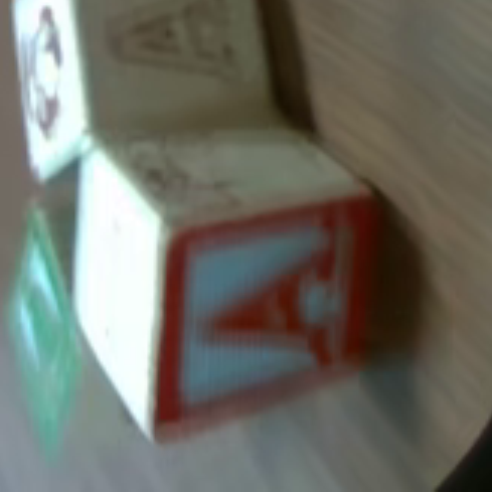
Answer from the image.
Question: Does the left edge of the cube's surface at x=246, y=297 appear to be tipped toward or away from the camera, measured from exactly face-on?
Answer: Toward.

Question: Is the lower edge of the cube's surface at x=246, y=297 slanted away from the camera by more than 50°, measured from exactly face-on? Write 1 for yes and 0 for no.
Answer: 0

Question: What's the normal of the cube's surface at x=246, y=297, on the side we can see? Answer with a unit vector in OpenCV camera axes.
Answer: [0.33, 0.39, -0.86]

